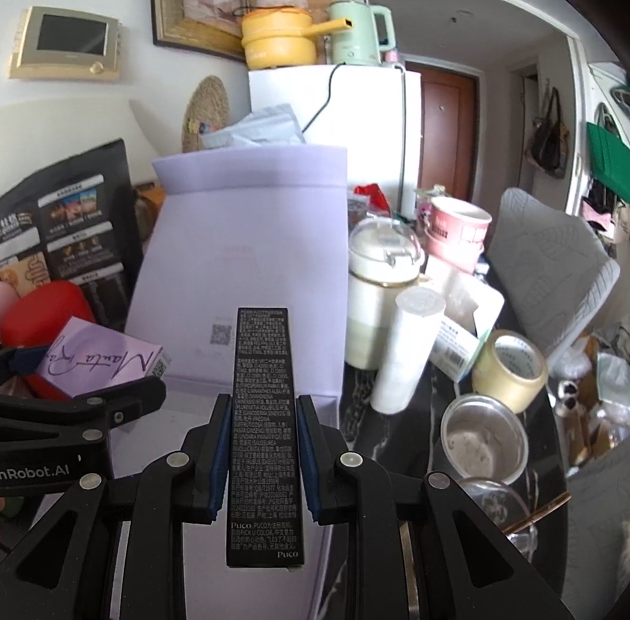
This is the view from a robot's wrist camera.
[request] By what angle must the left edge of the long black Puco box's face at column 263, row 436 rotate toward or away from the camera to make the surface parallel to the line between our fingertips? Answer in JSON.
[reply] {"turn": "toward", "degrees": 3}
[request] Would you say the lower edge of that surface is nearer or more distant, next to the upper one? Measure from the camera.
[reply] Nearer.
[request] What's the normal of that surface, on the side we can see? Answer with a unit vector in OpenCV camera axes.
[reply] x=0.08, y=-0.73, z=-0.68
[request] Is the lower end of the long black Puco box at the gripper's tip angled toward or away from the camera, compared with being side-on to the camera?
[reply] Toward.
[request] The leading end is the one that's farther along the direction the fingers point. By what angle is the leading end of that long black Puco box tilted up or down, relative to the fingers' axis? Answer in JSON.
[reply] {"direction": "up", "degrees": 31}
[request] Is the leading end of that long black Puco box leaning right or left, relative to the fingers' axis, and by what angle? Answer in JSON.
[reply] {"direction": "none", "degrees": 0}
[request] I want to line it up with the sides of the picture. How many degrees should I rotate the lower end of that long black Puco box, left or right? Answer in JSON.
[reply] {"turn": "none", "degrees": 0}
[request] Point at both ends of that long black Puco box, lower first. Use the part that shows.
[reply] column 264, row 568 and column 265, row 308
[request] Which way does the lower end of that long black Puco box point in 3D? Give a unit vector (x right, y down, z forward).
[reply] x=0.12, y=0.69, z=-0.72
